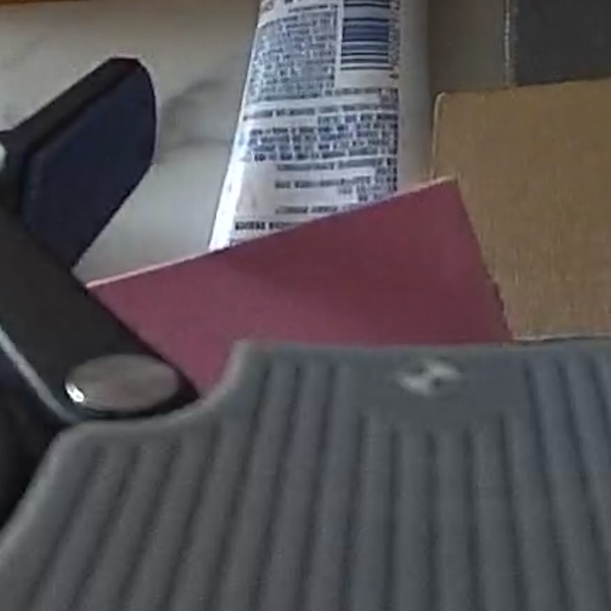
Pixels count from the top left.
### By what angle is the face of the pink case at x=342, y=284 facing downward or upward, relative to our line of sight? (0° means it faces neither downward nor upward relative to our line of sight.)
14 deg down

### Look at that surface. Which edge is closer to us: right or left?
Right

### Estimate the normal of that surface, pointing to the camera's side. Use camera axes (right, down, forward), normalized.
[-0.20, 0.25, -0.95]

